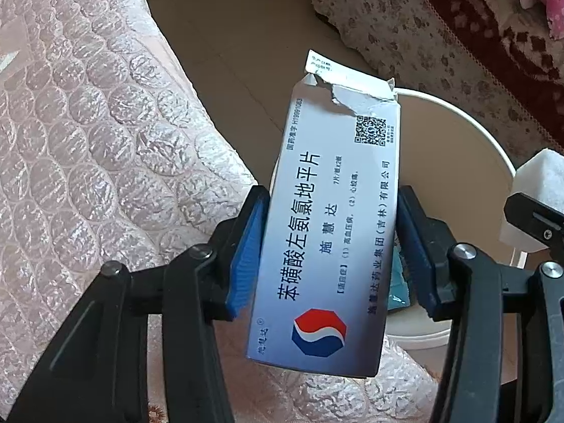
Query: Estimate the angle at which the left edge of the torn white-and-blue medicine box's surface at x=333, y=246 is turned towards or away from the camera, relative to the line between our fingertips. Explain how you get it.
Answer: Normal (right, down, forward): x=-0.08, y=-0.23, z=-0.97
Line between the fingertips: x=0.99, y=0.03, z=-0.14
Result: 2° towards.
